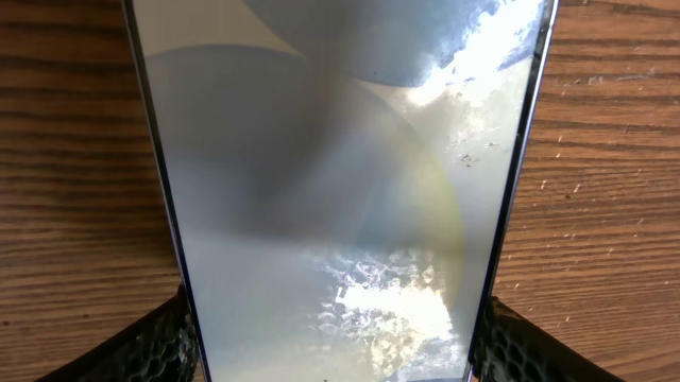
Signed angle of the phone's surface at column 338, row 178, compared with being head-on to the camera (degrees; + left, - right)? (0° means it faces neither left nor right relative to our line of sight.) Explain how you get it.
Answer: Normal (right, down, forward): [0.00, 0.39, -0.92]
Result: 0
